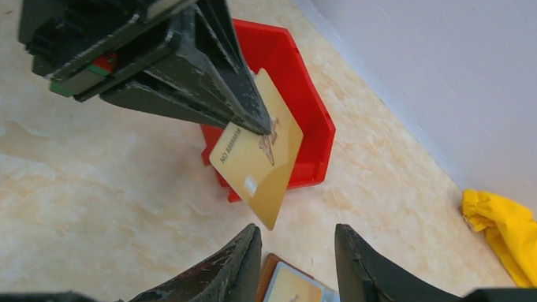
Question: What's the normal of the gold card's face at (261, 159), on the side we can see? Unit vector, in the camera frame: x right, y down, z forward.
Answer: x=0.79, y=-0.26, z=-0.55

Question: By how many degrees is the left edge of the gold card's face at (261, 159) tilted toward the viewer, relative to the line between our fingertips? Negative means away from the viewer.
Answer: 58

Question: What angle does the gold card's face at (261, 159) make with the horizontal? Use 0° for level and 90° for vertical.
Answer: 26°

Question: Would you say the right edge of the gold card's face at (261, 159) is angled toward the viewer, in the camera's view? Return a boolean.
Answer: False

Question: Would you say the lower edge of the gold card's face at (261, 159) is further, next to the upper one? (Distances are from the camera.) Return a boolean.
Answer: False

